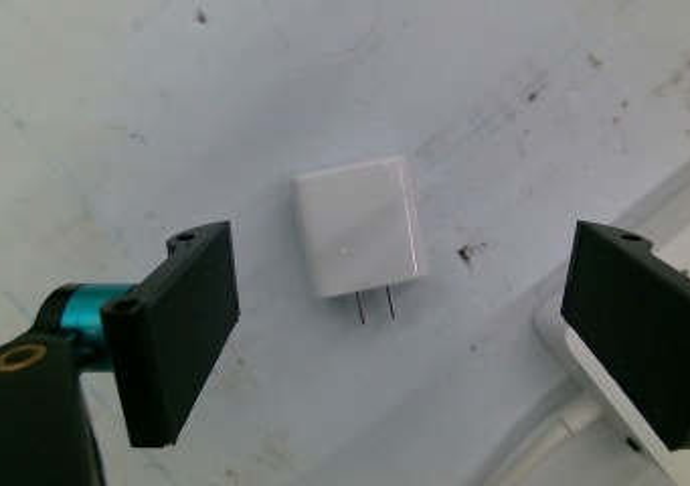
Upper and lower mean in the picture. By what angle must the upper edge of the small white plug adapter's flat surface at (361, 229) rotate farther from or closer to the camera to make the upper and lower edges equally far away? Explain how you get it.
Normal (right, down, forward): x=-0.03, y=0.05, z=-1.00
Result: turn it farther from the camera by 1°
